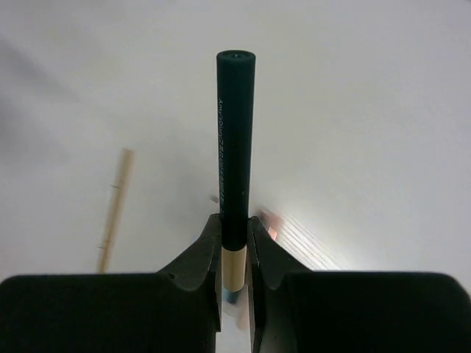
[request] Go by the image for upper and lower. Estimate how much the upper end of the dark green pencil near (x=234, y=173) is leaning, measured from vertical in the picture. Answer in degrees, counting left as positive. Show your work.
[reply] Ends: upper (x=235, y=50); lower (x=234, y=293)
Result: 0
